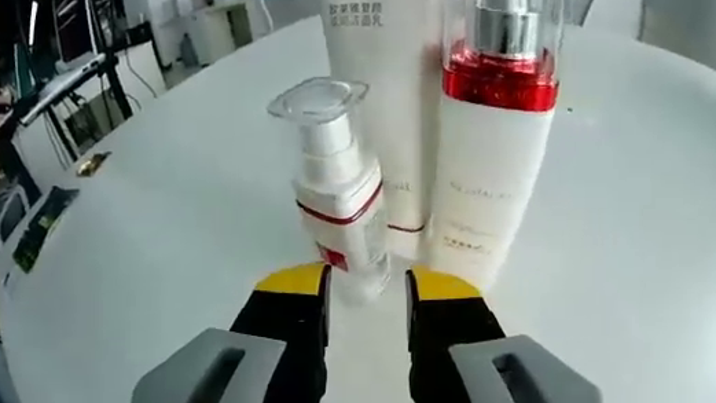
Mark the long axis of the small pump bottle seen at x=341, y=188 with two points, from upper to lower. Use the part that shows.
x=313, y=77 and x=373, y=297
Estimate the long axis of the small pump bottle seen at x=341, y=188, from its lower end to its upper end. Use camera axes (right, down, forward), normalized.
(-0.20, -0.80, -0.57)
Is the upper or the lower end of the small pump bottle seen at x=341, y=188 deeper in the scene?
The lower end.
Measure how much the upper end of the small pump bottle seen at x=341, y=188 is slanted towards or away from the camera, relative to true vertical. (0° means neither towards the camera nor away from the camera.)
Away from the camera by 12 degrees.
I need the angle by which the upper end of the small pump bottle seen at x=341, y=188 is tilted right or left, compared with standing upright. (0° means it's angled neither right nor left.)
Left by 2 degrees.
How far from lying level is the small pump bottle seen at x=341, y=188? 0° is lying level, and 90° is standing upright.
78 degrees.
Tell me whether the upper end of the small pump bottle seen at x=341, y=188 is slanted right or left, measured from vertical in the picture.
Left.
